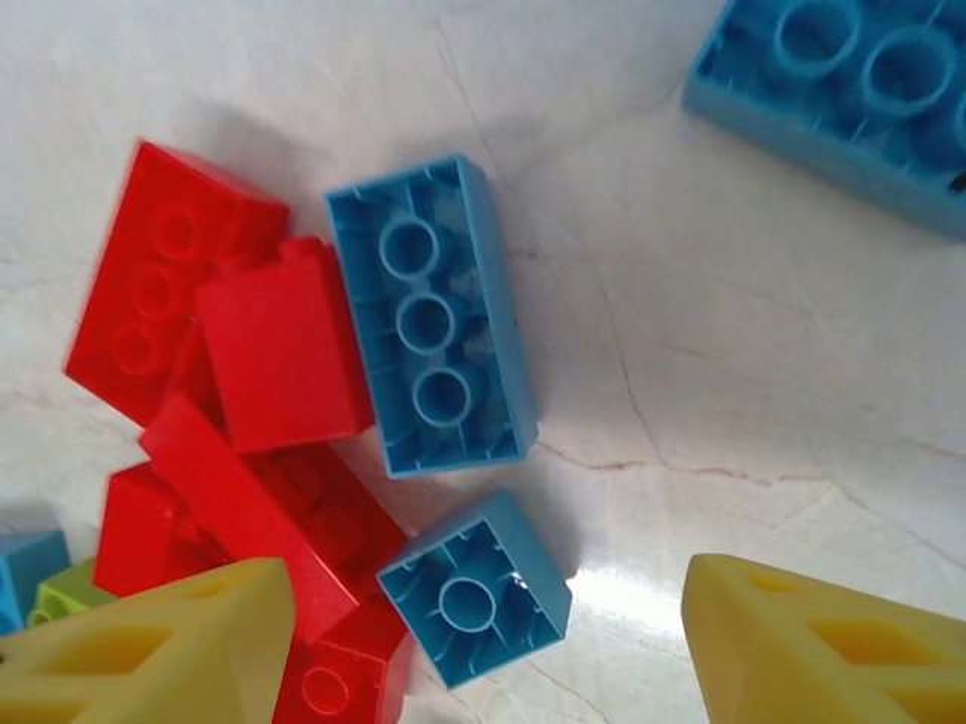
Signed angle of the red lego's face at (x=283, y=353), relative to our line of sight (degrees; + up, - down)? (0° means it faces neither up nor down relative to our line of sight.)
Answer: -6
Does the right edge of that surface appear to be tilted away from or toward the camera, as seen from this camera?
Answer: toward
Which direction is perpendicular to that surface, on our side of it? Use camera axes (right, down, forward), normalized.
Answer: x=-0.25, y=0.11, z=-0.96
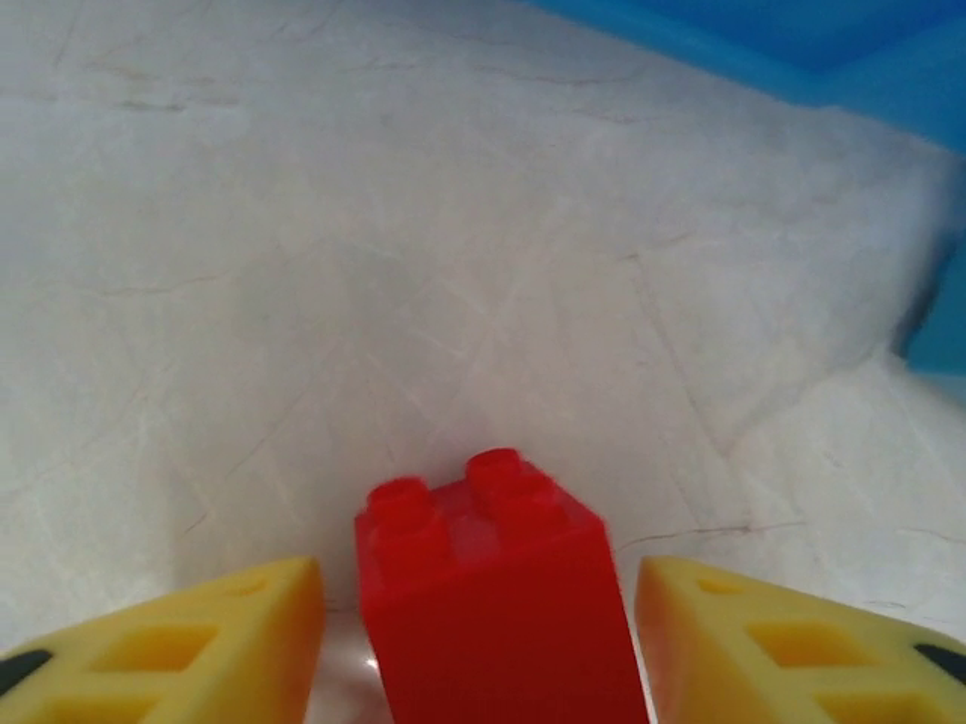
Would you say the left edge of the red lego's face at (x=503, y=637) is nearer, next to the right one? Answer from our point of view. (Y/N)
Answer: Y
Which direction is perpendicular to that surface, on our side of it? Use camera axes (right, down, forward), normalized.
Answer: x=0.14, y=0.10, z=-0.99
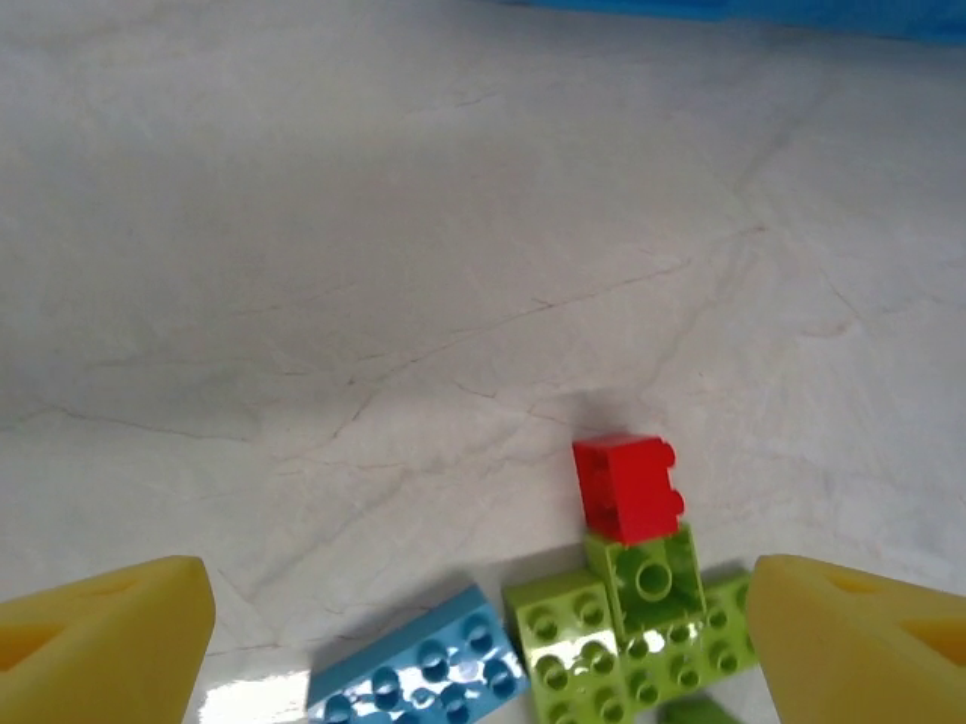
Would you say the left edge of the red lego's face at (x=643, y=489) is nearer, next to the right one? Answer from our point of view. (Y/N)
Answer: Y
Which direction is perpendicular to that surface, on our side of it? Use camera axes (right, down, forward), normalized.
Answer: x=0.18, y=-0.07, z=-0.98
